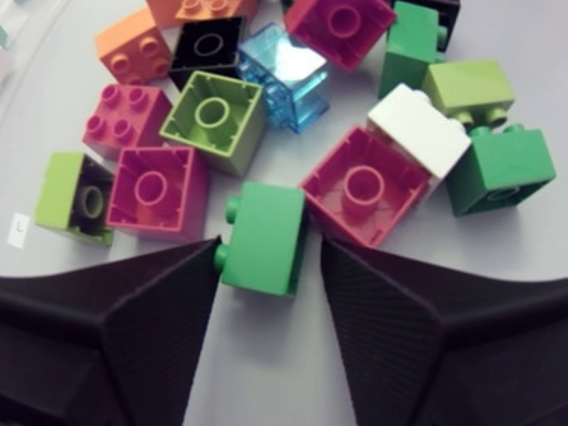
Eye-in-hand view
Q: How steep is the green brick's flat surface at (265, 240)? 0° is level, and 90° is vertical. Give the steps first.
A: Normal (right, down, forward): [-0.11, -0.25, -0.96]
Up: [-0.11, -0.27, -0.96]
Result: 1°
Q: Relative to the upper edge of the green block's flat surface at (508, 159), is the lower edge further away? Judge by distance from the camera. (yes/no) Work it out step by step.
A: Normal (right, down, forward): [-0.12, -0.26, -0.96]
Result: no
